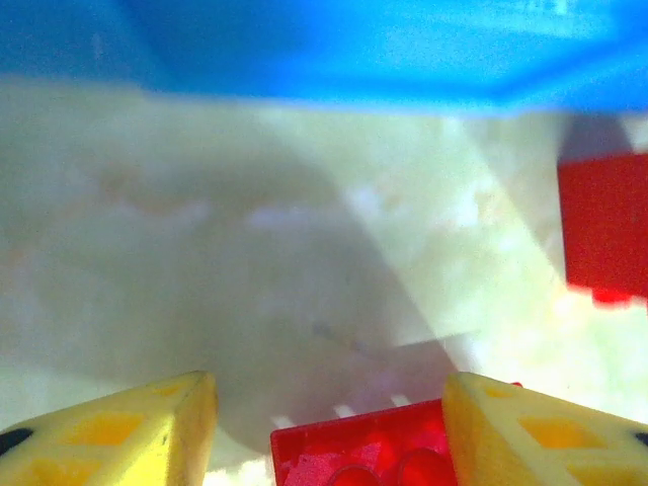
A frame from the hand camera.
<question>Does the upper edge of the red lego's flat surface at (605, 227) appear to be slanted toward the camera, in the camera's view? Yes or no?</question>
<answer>yes</answer>
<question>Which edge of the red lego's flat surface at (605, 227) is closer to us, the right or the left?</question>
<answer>right</answer>
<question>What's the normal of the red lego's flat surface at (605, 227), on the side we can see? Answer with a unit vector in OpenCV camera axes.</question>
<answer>[-0.96, 0.15, -0.24]</answer>
